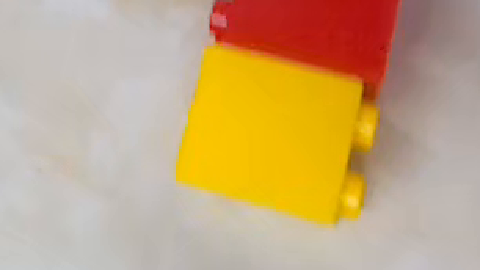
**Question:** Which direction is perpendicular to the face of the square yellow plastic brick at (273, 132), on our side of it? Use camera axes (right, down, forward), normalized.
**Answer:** [-0.07, -0.12, -0.99]

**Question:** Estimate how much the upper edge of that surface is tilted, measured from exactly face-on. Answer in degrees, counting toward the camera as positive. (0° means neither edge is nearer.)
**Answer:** -7

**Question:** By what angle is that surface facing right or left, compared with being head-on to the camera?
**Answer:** 3 degrees left

